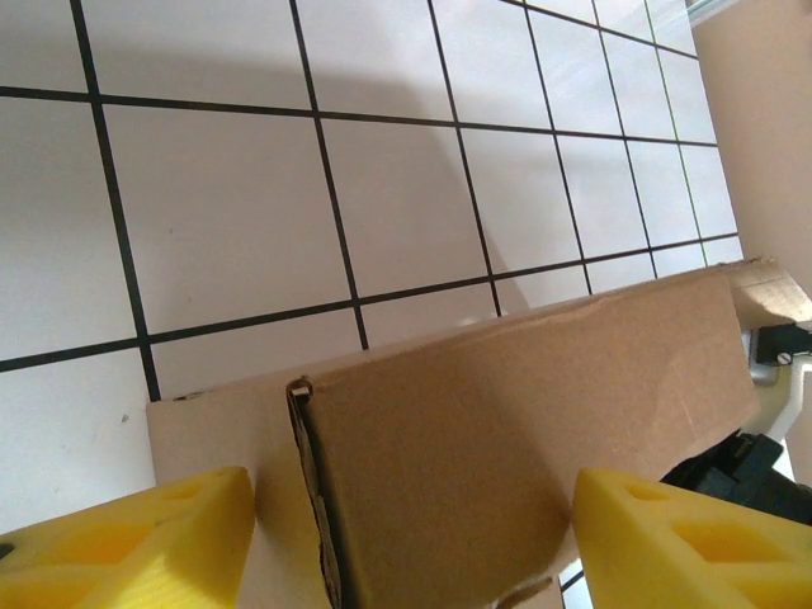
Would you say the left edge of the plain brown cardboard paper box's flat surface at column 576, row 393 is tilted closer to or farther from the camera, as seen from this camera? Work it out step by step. Normal (right, down, forward): (0.57, -0.18, -0.80)
Result: closer
